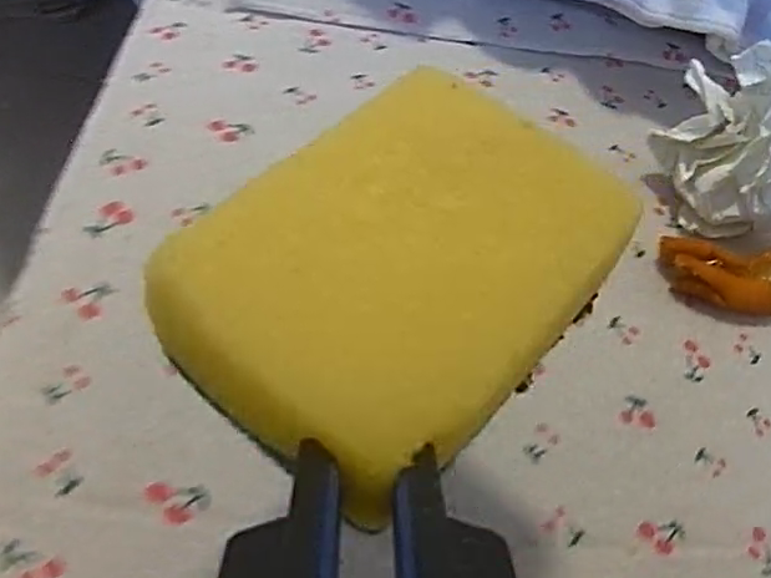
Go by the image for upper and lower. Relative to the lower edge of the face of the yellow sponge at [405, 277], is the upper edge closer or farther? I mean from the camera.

farther

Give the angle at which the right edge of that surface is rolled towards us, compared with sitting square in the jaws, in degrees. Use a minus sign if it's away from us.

-8

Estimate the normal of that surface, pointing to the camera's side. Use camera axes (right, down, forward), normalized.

x=0.17, y=-0.55, z=-0.82

